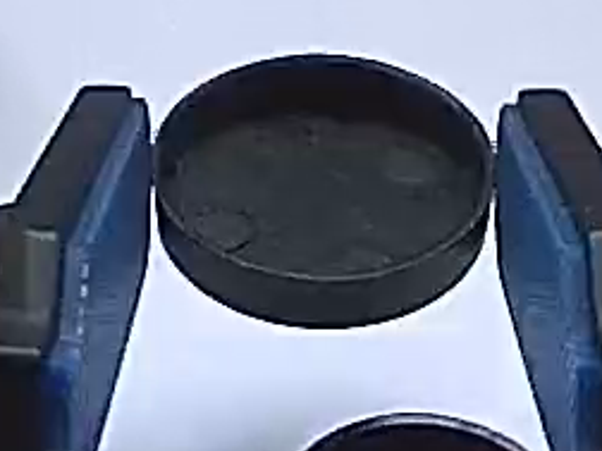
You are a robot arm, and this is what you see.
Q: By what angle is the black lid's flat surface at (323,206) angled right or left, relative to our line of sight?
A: 3° right.
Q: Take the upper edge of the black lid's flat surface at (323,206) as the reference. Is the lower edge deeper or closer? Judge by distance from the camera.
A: Closer.
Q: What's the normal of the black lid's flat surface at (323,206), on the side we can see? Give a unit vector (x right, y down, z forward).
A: x=0.03, y=-0.73, z=-0.68
